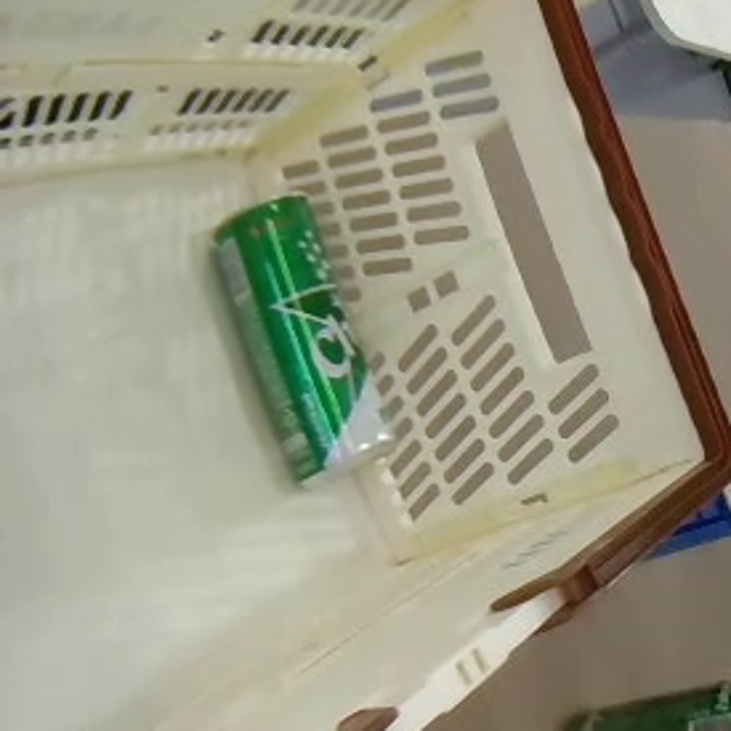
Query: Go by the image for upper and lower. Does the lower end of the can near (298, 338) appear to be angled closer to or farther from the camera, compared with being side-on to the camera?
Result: closer
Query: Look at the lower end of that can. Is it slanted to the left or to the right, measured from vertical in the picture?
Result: right
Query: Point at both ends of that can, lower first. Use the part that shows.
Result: (348, 468) and (256, 205)
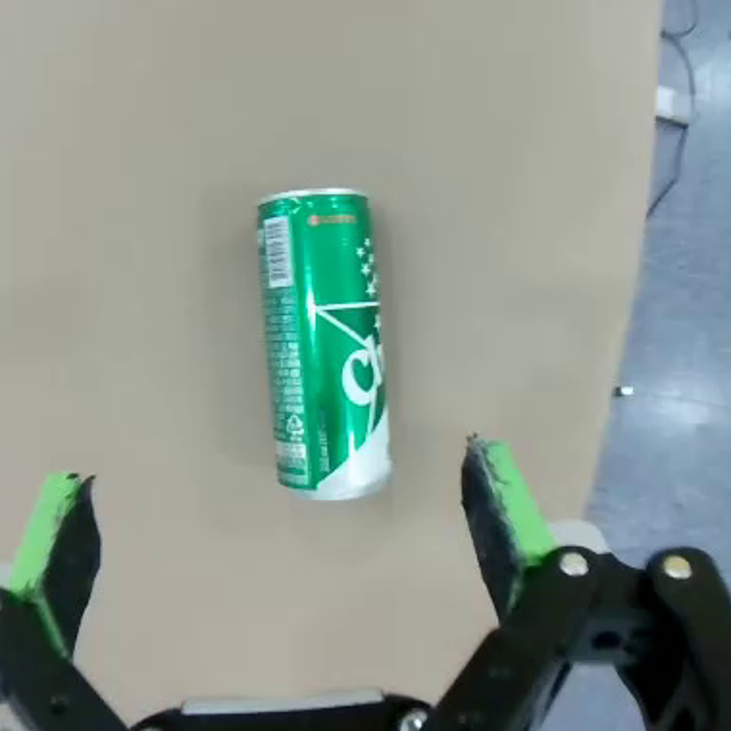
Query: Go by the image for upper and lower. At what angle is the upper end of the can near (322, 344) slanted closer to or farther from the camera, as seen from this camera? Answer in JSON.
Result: {"direction": "closer", "degrees": 4}
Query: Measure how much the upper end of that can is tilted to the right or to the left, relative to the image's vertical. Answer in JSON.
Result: {"direction": "left", "degrees": 4}
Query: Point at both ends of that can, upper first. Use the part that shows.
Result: (309, 189) and (334, 499)
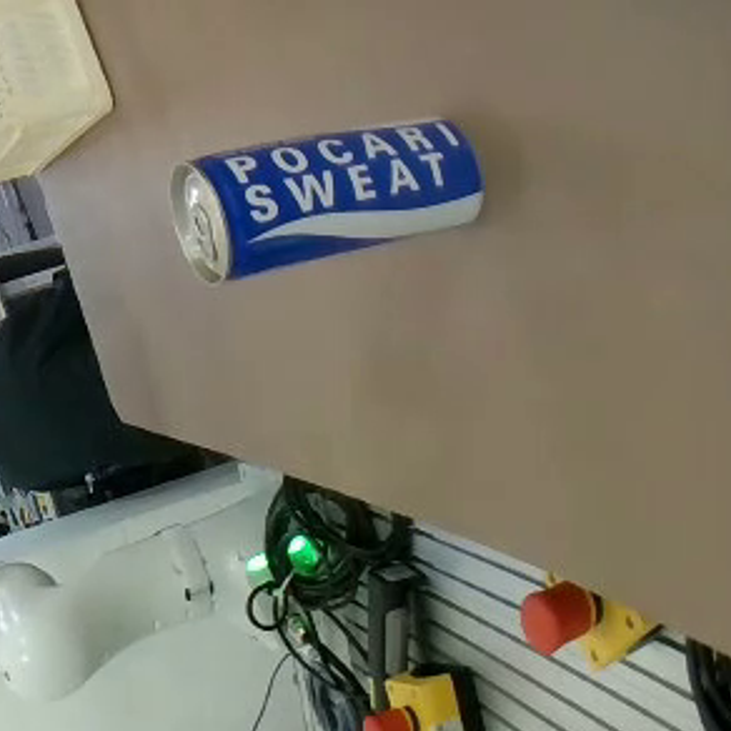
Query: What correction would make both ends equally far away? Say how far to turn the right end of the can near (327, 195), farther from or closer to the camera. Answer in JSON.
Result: {"turn": "closer", "degrees": 30}
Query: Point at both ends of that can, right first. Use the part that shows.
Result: (477, 162) and (178, 235)
